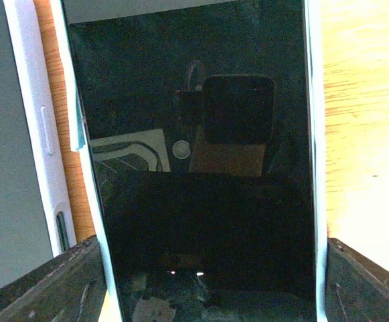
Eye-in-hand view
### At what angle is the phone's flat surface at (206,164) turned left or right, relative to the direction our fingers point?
left by 4 degrees

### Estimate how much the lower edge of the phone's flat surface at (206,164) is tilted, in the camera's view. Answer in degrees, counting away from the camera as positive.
10

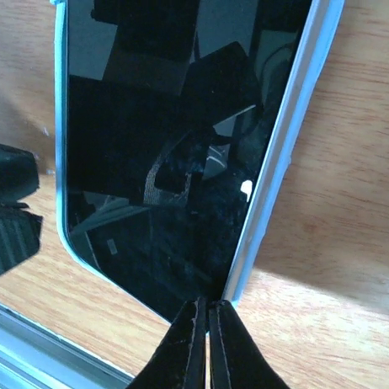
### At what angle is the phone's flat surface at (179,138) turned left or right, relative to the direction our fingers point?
left by 22 degrees

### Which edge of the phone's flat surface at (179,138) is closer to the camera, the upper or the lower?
the upper edge

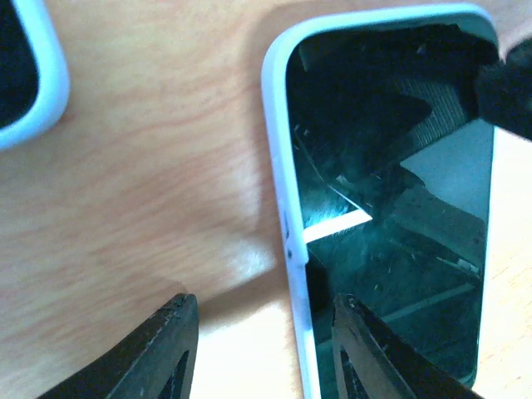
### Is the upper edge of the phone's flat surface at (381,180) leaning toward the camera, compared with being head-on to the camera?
yes

